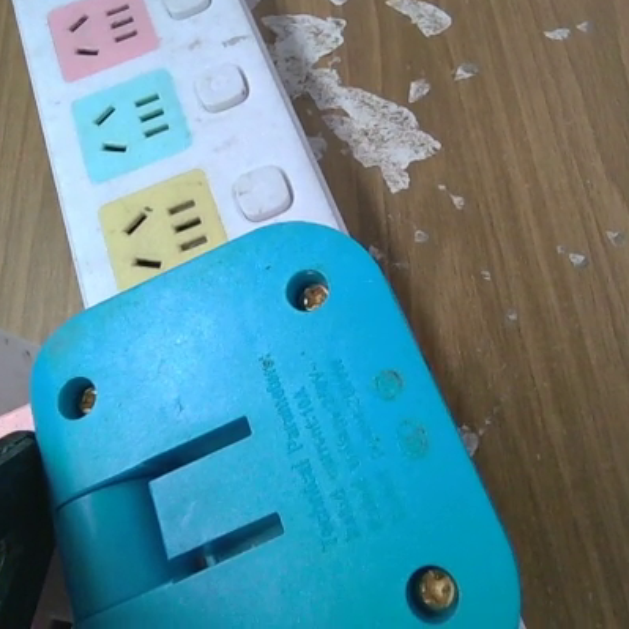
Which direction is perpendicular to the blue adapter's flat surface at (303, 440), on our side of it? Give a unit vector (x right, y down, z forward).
(-0.26, -0.25, -0.93)
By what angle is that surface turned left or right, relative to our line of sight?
16° left
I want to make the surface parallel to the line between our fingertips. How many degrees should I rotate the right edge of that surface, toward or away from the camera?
Turn it 12° away from the camera
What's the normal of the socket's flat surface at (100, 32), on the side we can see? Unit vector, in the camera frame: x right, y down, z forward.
(-0.14, -0.26, -0.96)
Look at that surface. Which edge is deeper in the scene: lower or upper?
The upper edge
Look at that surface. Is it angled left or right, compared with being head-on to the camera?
Left
